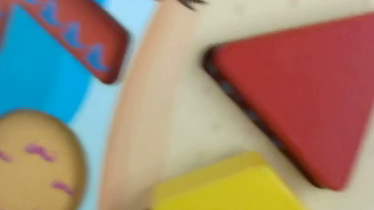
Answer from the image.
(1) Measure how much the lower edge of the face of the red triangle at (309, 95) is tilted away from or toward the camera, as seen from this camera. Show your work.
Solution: Normal (right, down, forward): (0.03, -0.01, -1.00)
Result: 1 deg toward the camera.
